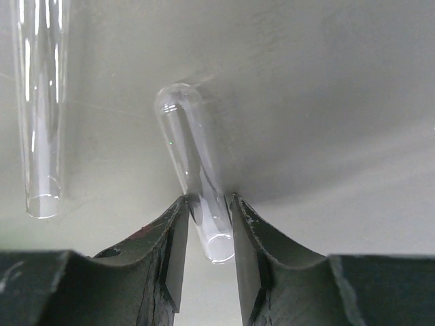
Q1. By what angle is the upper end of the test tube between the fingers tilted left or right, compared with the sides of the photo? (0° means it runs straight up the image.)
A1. Left by 16 degrees

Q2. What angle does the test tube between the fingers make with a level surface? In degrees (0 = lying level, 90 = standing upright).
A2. 1 degree

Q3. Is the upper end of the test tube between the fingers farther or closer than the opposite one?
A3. Closer

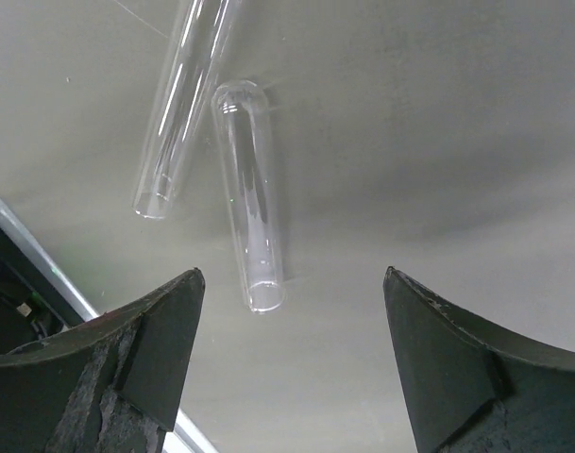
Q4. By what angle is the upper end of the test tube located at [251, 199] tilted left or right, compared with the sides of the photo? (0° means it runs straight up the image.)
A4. Left by 6 degrees

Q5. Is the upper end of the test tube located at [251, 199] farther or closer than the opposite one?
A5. Closer

